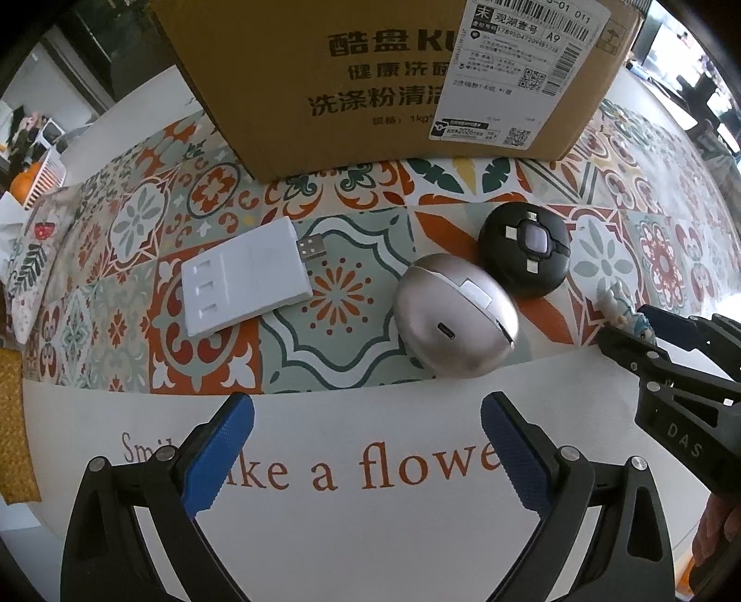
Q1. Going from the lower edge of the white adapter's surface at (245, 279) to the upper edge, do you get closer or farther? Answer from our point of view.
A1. farther

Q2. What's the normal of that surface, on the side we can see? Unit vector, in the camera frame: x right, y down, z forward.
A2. x=-0.04, y=-0.24, z=-0.97

